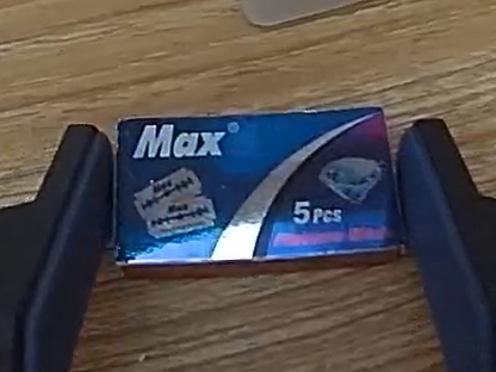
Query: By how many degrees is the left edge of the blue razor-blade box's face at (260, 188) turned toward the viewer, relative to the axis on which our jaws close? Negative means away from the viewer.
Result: -1
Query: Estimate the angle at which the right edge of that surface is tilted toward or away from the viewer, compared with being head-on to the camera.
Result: 0°
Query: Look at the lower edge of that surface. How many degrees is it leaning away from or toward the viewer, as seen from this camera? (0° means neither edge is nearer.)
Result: toward the viewer by 18°
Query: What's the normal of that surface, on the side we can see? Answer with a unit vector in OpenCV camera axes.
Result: [-0.02, -0.31, -0.95]
